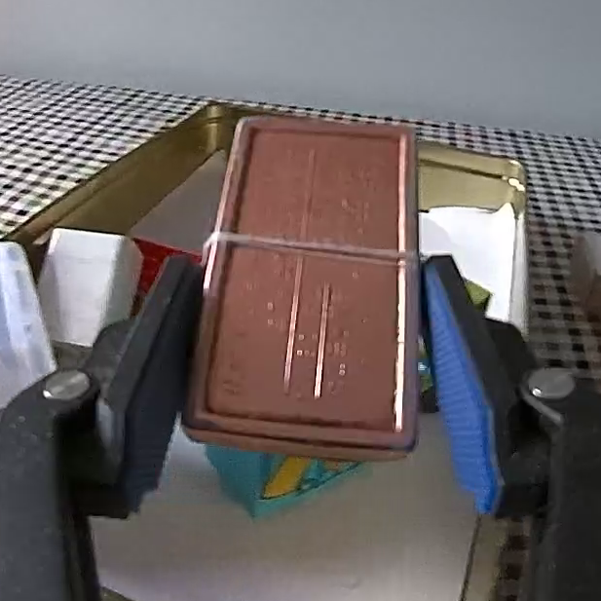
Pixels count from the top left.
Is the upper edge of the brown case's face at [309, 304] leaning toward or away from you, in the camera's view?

Away.

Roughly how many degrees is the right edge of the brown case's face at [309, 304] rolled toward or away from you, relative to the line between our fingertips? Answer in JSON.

{"direction": "away", "degrees": 1}

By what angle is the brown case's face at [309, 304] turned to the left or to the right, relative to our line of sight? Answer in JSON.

{"direction": "right", "degrees": 2}

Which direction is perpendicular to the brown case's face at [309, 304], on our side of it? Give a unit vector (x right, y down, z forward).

[0.01, -0.38, -0.92]

